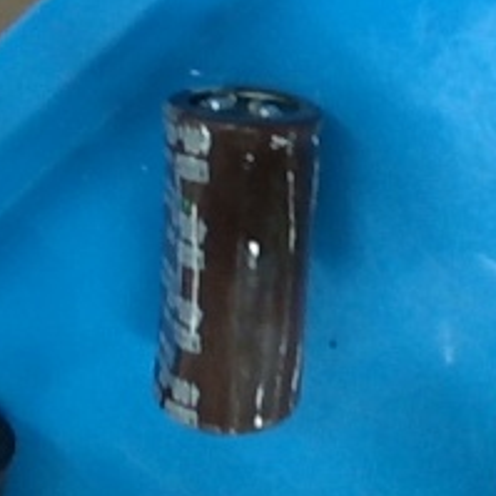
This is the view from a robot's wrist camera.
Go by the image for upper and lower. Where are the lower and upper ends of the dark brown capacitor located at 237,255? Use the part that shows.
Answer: 224,431 and 249,88
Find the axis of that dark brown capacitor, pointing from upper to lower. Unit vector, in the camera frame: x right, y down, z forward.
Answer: x=-0.07, y=0.92, z=0.38
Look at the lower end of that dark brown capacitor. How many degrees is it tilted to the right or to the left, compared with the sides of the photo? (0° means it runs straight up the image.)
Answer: To the left by 4 deg
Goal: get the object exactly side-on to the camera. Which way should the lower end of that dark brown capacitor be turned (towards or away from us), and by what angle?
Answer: Turn it towards us by 24 deg
